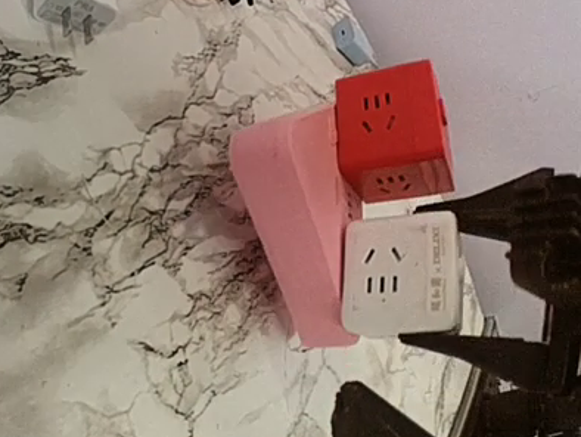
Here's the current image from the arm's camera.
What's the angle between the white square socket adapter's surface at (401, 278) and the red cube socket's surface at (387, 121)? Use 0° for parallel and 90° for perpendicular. 3 deg
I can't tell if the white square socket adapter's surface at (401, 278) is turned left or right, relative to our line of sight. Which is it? Left
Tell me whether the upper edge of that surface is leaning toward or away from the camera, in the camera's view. Away
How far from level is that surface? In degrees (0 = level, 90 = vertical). 76 deg
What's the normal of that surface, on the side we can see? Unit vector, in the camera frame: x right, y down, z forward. [-0.37, -0.30, -0.88]
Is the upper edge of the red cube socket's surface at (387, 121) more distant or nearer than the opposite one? More distant
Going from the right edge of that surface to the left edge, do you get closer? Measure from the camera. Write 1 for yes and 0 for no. 0
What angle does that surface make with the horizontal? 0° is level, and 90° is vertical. 75 deg
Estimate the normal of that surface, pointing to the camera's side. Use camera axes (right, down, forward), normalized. [-0.36, -0.34, -0.87]
